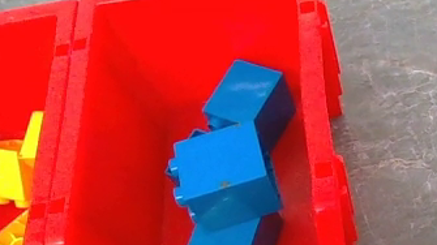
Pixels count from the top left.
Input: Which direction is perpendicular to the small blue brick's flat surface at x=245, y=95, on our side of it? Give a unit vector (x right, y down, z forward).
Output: [-0.32, -0.57, -0.76]
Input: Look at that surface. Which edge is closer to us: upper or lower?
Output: lower
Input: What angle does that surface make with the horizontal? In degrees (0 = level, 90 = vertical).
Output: 2°
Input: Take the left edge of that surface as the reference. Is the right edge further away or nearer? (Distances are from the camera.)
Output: nearer
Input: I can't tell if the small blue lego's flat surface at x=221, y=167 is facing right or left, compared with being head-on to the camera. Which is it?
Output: left
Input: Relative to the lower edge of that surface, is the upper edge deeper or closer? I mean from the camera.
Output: deeper
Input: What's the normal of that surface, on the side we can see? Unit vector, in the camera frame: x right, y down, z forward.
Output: [-0.33, -0.56, -0.76]
